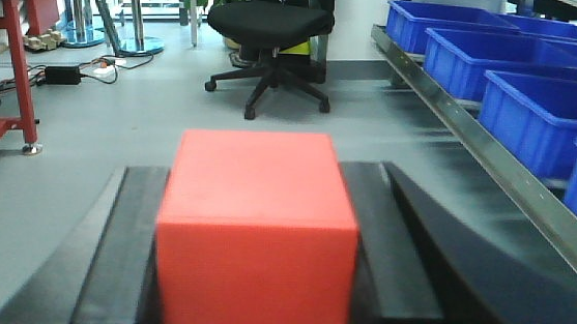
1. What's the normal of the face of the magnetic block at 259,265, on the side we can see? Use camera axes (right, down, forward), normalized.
x=0.07, y=0.47, z=-0.88
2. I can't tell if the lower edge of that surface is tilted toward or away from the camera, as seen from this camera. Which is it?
Away
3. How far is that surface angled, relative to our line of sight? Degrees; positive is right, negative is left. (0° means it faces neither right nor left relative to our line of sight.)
1
